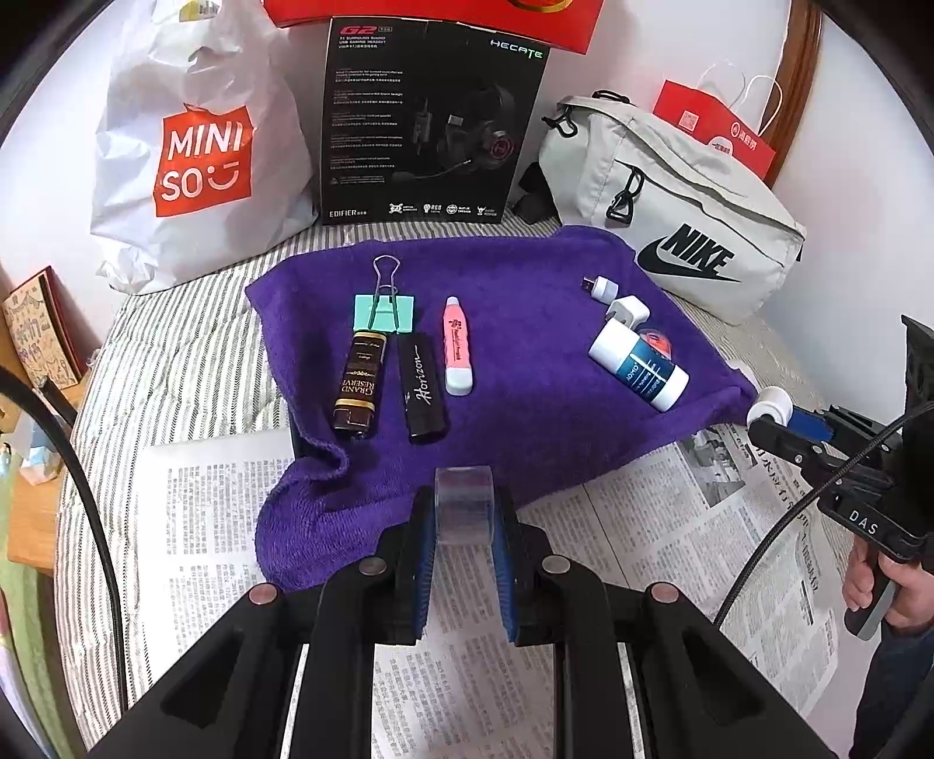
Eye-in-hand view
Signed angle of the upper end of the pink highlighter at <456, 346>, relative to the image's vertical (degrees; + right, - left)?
-5
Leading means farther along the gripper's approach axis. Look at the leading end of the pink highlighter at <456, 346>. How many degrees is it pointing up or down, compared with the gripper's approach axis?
40° up
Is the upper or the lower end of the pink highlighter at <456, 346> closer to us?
lower
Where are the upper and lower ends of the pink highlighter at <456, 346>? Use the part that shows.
<452, 296> and <460, 396>
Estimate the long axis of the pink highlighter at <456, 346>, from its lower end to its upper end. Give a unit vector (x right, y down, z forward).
x=-0.07, y=-0.78, z=0.63
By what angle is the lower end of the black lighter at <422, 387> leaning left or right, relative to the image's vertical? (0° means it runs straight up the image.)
9° right
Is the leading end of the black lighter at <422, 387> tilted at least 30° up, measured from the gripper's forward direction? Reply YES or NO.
YES
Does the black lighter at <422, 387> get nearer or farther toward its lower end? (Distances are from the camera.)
nearer
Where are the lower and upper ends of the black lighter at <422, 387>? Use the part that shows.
<430, 442> and <414, 332>
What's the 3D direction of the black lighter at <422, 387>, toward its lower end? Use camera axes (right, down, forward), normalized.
x=0.19, y=0.78, z=-0.60
